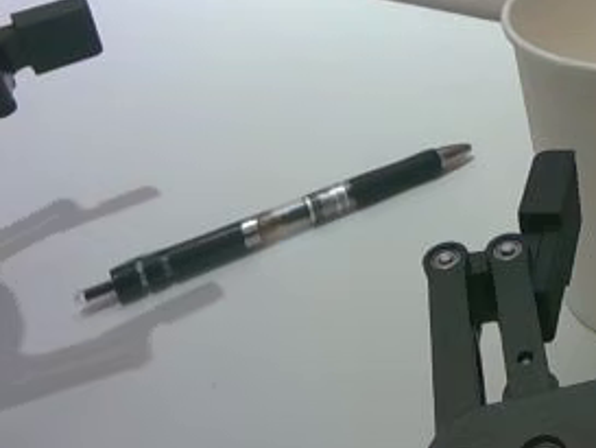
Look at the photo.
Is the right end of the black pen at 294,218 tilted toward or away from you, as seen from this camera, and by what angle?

away by 7 degrees

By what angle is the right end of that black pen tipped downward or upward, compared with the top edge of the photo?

up by 21 degrees

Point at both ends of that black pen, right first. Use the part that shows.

471,150 and 78,302

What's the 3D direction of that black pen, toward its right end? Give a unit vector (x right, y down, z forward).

x=0.93, y=-0.34, z=0.11

